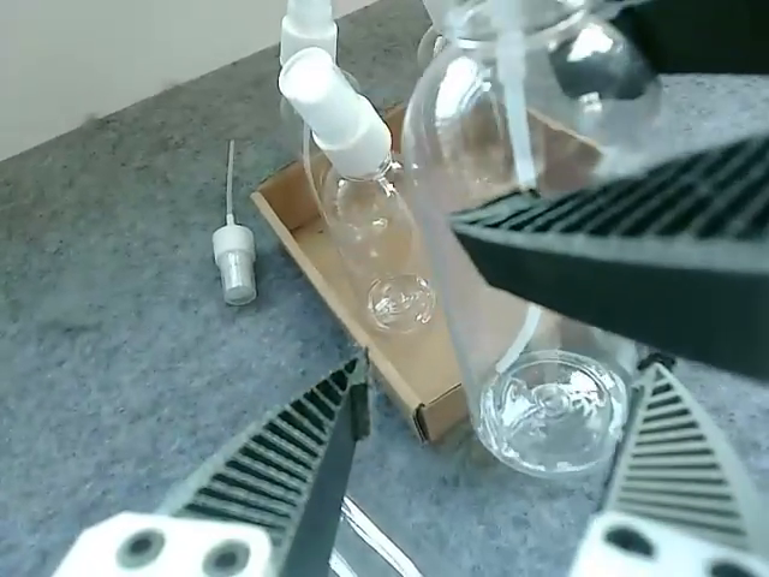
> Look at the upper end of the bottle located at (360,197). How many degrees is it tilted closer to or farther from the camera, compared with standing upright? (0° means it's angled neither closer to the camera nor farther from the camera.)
4° closer.
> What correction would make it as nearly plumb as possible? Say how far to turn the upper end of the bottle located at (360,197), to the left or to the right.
Turn it 1° left.
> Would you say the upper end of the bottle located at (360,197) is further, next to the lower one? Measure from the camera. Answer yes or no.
No.
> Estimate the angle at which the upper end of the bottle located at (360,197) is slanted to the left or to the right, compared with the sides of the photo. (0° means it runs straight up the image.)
15° left.
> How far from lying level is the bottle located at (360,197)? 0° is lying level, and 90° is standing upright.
86°.
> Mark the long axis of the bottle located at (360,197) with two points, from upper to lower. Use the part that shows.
(319,44) and (397,336)
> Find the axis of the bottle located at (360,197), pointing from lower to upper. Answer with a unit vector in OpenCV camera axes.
(-0.13, -0.49, -0.86)
